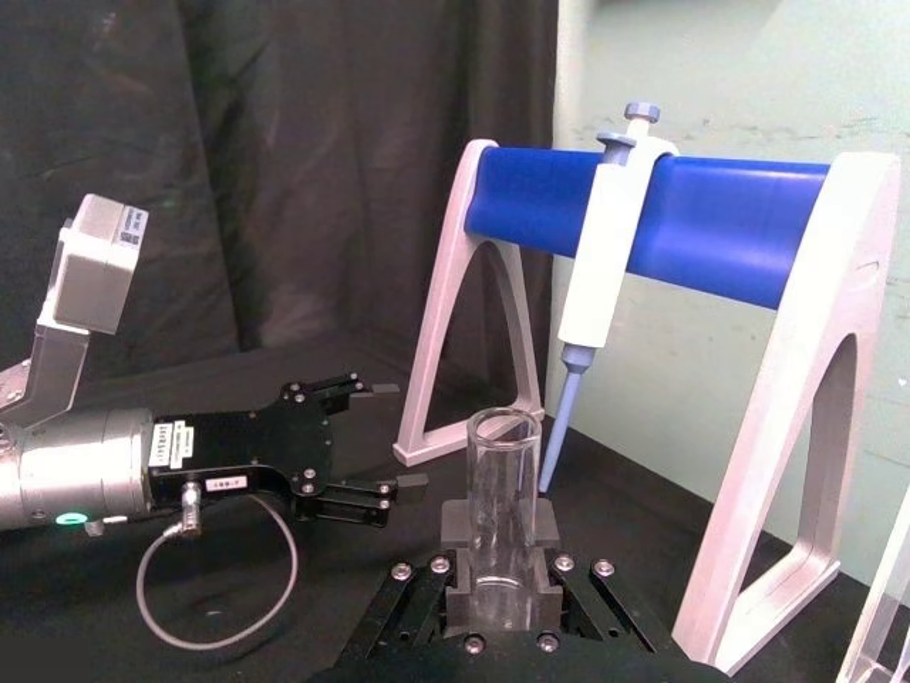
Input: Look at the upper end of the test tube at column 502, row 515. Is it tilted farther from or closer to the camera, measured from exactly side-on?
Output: Closer
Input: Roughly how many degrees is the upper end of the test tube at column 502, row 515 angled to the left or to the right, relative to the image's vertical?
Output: 2° right
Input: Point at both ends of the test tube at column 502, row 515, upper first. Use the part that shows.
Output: column 506, row 408 and column 498, row 632
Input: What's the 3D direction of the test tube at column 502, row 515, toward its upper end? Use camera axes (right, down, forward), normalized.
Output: (0.02, -0.98, -0.19)
